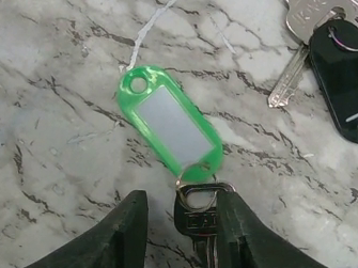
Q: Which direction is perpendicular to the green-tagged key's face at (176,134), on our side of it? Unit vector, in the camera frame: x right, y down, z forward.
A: (0.13, 0.02, -0.99)
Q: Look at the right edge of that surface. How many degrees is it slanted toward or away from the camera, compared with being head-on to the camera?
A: Away by 7°.
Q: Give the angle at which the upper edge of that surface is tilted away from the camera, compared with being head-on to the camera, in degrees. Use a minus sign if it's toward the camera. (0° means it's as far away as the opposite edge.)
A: -1
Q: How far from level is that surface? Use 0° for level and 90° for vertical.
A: 6°.
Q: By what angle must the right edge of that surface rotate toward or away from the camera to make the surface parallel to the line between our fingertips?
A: Turn it toward the camera by 9°.
